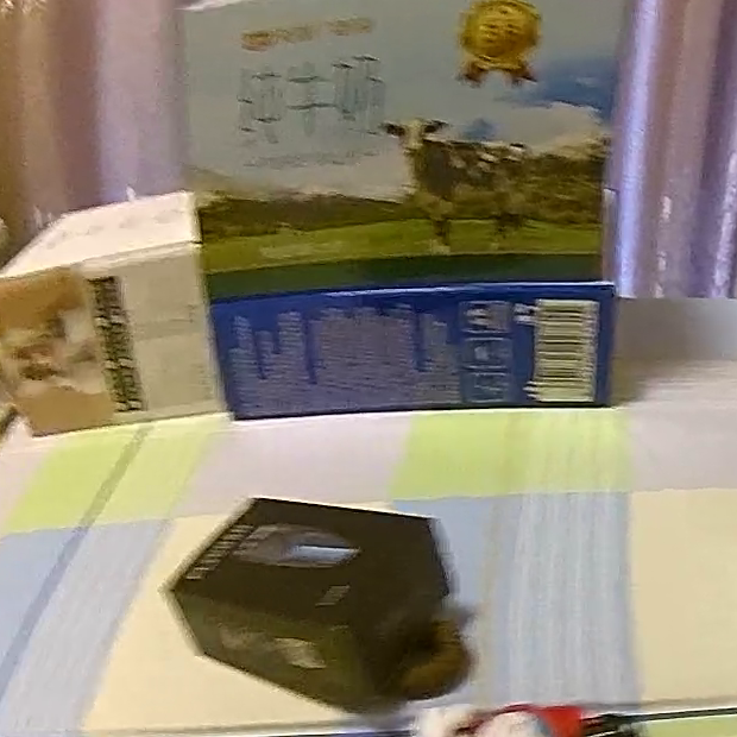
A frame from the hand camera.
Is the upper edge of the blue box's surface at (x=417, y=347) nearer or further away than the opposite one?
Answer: Nearer.
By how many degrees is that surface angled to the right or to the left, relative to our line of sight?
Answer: 10° to the left.
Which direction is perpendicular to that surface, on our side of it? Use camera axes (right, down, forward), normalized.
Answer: x=-0.20, y=0.44, z=-0.87
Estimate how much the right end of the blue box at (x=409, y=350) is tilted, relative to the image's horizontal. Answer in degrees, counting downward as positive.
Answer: -3
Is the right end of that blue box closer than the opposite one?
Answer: Yes.
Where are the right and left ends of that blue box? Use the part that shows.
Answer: (x=613, y=345) and (x=209, y=367)
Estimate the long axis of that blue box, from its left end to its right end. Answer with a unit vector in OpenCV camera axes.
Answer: x=0.97, y=-0.03, z=-0.24
